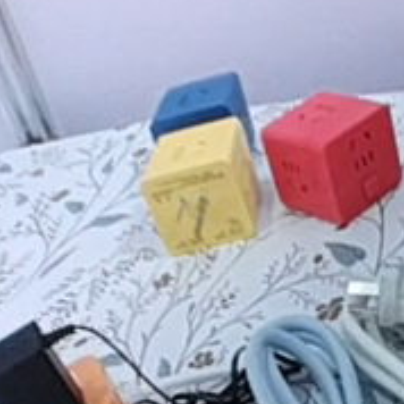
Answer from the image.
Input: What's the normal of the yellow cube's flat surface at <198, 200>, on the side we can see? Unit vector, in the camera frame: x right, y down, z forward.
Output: (-0.11, 0.51, -0.85)
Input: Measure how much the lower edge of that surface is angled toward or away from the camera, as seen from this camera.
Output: 31° away from the camera.
